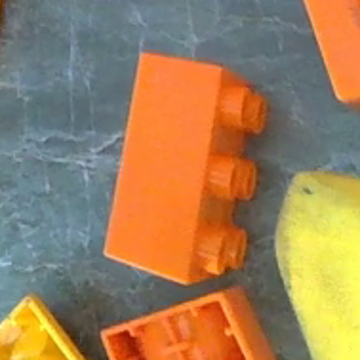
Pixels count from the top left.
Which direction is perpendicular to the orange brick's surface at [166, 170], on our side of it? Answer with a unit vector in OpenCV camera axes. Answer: (-0.28, -0.01, -0.96)
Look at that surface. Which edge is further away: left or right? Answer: Left
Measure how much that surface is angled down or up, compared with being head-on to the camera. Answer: 1° up
